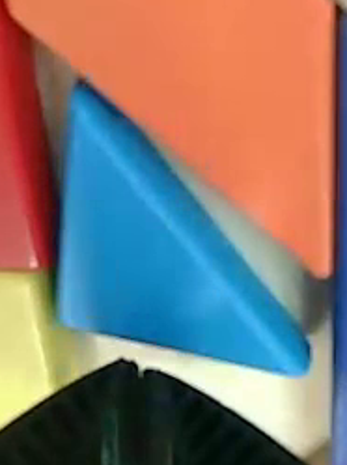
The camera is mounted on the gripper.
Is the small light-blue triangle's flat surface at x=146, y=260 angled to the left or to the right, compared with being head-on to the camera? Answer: To the left.
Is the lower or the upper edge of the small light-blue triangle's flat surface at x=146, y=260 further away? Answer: The lower edge.
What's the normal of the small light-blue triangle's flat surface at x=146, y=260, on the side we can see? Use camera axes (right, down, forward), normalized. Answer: (-0.20, 0.52, -0.83)
